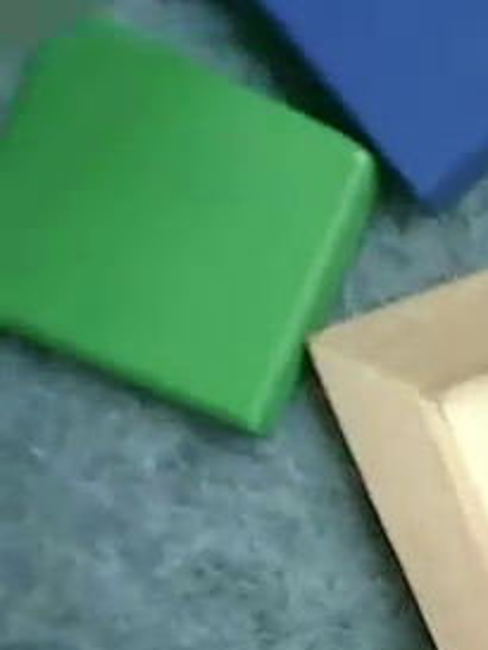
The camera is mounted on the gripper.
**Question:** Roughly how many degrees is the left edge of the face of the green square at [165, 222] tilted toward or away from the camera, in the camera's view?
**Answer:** 26 deg away

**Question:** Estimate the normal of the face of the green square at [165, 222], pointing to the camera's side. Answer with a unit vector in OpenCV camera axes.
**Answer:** [-0.39, -0.01, -0.92]

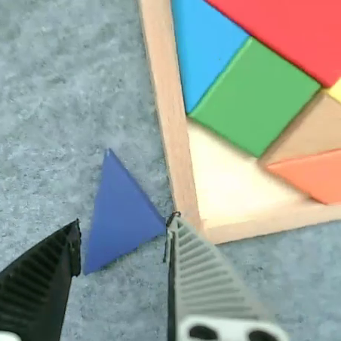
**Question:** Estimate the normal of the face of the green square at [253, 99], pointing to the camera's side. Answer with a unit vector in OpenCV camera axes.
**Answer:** [0.16, 0.35, -0.92]

